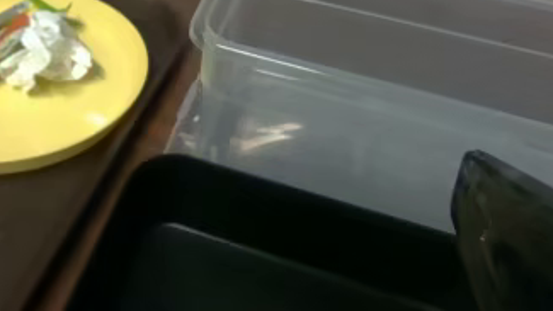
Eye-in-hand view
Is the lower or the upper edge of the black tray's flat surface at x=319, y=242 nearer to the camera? Upper.
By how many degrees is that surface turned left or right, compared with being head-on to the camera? Left by 7°.
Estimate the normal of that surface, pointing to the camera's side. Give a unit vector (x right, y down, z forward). x=-0.14, y=0.58, z=-0.80
